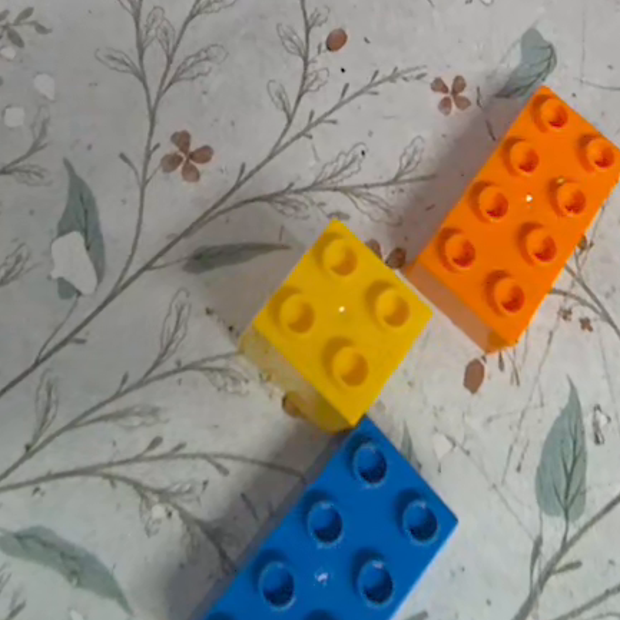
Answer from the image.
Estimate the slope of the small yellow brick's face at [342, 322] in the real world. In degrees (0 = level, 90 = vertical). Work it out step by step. Normal (right, down, forward): x=0.12, y=-0.10, z=-0.99
Up: x=0.14, y=-0.14, z=-0.98
Result: 2 deg
